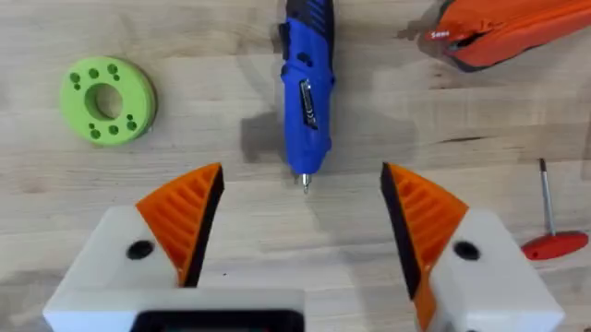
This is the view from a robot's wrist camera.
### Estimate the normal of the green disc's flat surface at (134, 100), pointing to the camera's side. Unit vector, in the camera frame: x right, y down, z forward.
(0.03, 0.23, -0.97)

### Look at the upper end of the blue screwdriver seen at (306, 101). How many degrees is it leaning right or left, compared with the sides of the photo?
Right by 1°

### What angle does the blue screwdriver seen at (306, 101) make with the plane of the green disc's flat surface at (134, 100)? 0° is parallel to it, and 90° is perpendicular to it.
2°

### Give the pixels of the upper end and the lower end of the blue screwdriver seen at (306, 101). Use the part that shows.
(308, 0) and (305, 193)

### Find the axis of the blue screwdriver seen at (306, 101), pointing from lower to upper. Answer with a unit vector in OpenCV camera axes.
(0.01, -0.98, -0.19)

